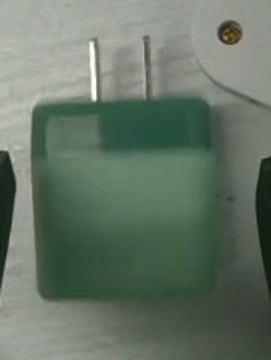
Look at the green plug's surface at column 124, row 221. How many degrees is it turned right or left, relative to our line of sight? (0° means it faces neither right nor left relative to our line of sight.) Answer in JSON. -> {"direction": "left", "degrees": 7}
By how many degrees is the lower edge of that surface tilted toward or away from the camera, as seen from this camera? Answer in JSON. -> {"direction": "away", "degrees": 12}
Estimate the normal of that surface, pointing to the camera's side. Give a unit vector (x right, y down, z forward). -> x=-0.11, y=0.15, z=-0.98
